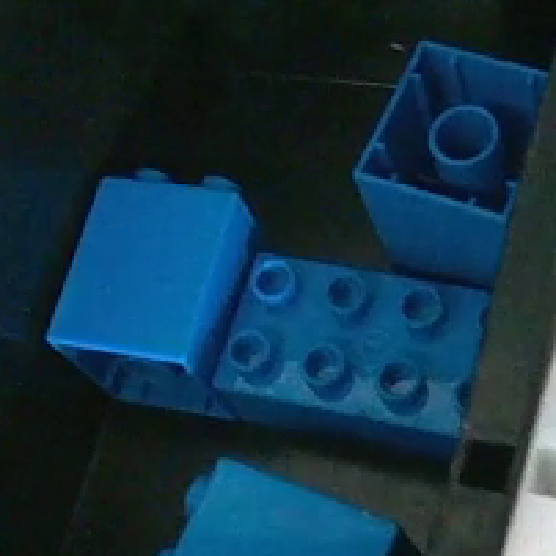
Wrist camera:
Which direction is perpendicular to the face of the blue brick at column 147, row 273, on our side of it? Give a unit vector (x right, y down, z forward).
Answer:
x=-0.25, y=-0.47, z=-0.85
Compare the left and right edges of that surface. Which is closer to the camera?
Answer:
Right
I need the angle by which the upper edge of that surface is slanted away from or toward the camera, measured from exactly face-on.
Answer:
Away by 30°
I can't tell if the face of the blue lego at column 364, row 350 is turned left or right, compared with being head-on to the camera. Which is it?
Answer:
Left
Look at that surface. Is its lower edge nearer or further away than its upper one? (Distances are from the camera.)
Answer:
Nearer
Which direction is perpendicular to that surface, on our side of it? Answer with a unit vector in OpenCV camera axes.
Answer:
x=-0.30, y=-0.47, z=-0.83
